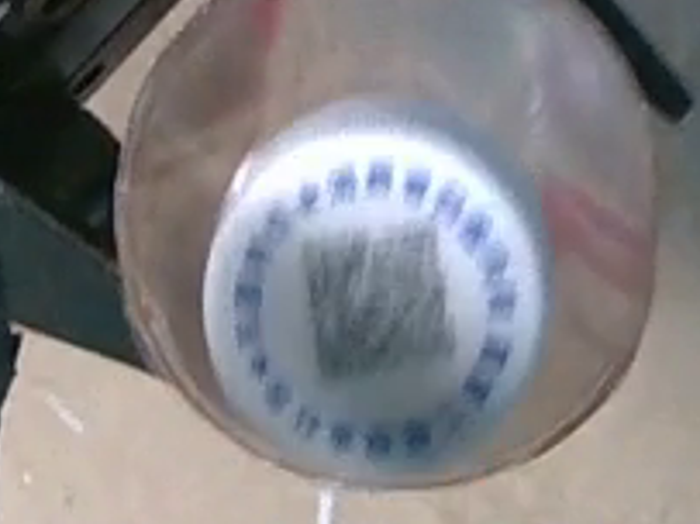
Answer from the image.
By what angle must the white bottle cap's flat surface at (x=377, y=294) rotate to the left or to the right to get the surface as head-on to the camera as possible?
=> Turn it right by 2 degrees
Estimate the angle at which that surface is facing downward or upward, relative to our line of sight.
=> Down by 15 degrees
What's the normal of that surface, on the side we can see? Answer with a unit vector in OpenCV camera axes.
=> [-0.05, 0.24, -0.97]
